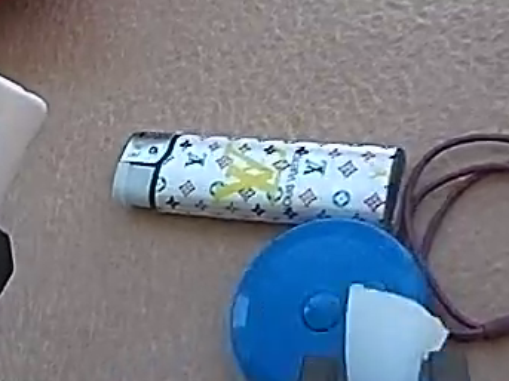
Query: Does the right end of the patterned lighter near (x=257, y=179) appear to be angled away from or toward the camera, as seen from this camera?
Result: toward
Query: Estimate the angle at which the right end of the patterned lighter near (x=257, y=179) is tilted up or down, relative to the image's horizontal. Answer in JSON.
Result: {"direction": "down", "degrees": 1}
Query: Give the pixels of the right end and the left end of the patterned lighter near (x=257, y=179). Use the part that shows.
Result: (x=402, y=183) and (x=112, y=175)
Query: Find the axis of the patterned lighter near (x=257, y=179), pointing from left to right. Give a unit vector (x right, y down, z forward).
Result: x=0.91, y=0.03, z=-0.41
